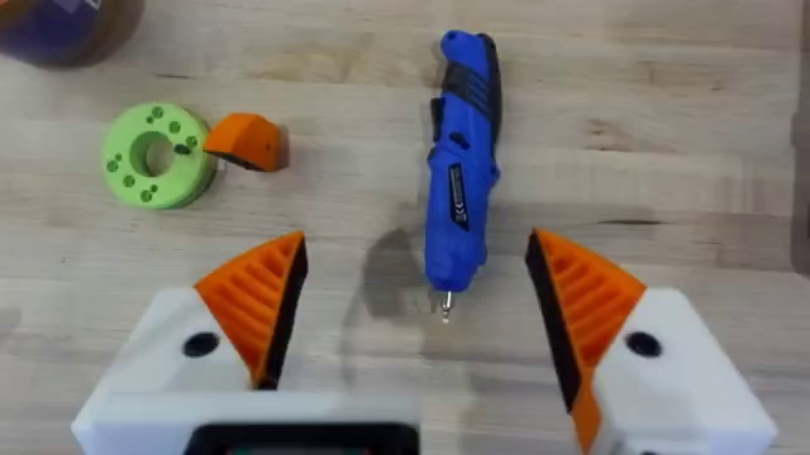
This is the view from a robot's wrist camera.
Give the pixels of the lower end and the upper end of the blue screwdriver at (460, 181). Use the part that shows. (442, 321) and (479, 32)
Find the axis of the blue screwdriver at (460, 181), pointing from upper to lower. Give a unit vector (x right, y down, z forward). x=-0.13, y=0.99, z=-0.08
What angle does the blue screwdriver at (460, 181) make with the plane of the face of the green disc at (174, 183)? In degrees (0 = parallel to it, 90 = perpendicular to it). 3°.
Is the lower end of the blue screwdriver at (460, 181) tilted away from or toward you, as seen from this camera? Toward.
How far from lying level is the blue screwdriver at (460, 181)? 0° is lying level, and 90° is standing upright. 3°.
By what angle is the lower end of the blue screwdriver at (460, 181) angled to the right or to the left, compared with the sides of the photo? 7° left.
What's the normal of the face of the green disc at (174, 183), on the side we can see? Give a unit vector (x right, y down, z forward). x=-0.05, y=-0.04, z=-1.00
